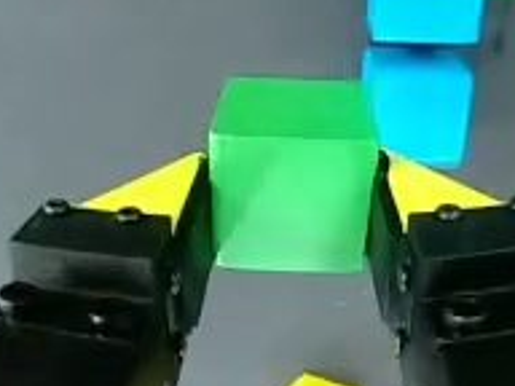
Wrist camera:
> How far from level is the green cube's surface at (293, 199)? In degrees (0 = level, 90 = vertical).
3°
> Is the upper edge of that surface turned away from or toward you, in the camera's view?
toward
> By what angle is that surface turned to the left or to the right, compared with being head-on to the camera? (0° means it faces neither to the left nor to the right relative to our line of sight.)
left by 2°
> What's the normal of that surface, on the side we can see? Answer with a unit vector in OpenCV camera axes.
(-0.09, 0.53, -0.85)
